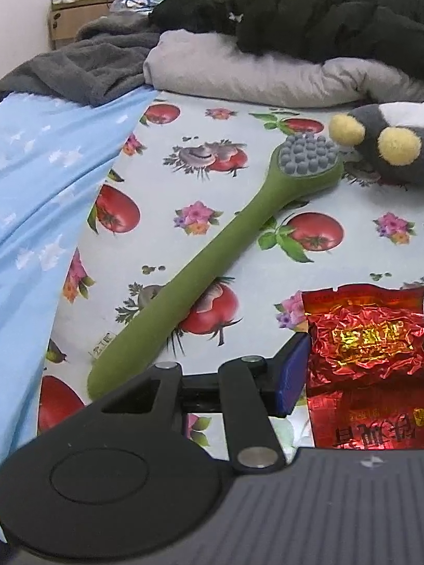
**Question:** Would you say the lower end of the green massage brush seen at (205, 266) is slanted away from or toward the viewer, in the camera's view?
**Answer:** Toward the viewer.

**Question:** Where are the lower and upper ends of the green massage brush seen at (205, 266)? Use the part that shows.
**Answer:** (94, 401) and (329, 140)

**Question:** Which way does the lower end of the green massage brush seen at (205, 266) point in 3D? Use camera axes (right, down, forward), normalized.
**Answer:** [-0.58, 0.65, -0.49]

